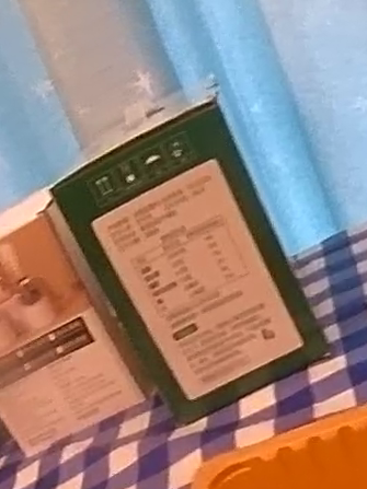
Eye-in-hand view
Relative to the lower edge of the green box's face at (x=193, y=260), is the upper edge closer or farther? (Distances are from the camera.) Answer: Closer
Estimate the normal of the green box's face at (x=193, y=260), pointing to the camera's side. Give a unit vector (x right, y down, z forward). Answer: (-0.03, 0.26, -0.96)
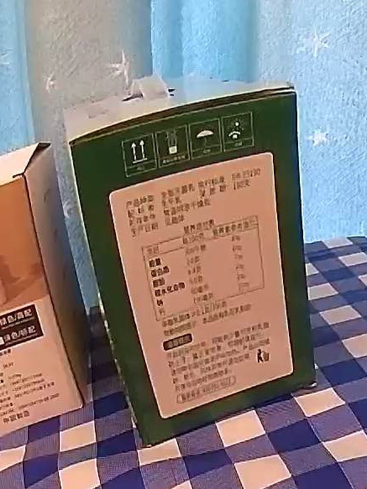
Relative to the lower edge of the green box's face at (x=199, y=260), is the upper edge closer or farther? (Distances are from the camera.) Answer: Closer
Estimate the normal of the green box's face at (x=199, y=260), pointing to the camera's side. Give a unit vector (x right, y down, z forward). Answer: (0.20, 0.28, -0.94)
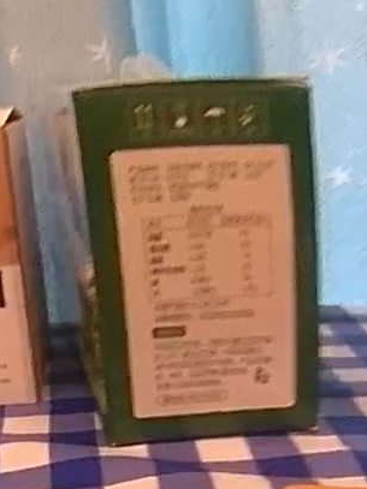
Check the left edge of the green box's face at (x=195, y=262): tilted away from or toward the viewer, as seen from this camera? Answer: Toward the viewer
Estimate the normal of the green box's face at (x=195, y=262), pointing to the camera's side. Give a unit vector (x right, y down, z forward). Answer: (0.19, 0.19, -0.96)
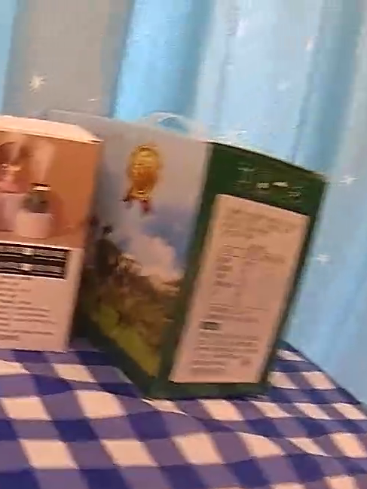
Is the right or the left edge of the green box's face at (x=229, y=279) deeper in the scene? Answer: The right edge
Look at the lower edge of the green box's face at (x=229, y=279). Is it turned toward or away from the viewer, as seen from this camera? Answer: Away from the viewer
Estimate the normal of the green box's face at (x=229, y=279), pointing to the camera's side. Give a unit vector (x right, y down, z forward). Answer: (0.53, 0.30, -0.79)
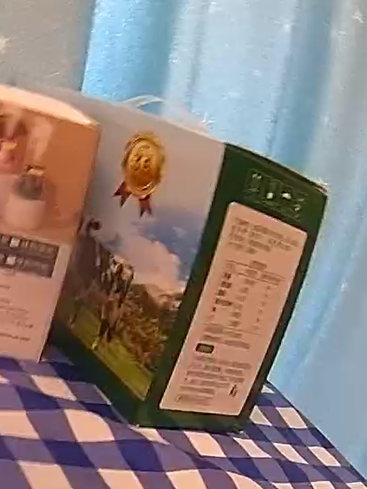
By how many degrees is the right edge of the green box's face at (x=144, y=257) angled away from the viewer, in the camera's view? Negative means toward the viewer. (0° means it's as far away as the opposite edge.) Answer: -47
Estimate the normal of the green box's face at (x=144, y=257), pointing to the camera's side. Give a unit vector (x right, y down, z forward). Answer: (-0.68, -0.13, -0.72)
